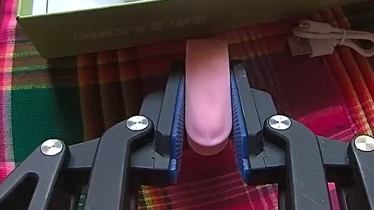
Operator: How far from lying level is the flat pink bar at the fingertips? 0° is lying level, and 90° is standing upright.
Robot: 2°
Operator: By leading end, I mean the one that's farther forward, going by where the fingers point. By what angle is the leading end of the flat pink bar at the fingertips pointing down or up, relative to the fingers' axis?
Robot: up by 35°
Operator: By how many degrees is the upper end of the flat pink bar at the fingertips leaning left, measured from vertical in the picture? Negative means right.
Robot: 2
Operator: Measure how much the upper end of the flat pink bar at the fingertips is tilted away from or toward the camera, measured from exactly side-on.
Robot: away by 20°
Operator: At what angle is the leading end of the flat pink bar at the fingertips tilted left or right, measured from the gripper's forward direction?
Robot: left by 2°
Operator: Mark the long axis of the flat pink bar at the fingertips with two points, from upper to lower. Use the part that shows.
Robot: (206,39) and (210,155)
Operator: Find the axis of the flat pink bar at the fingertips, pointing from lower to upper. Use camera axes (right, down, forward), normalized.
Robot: (0.00, -0.95, 0.31)
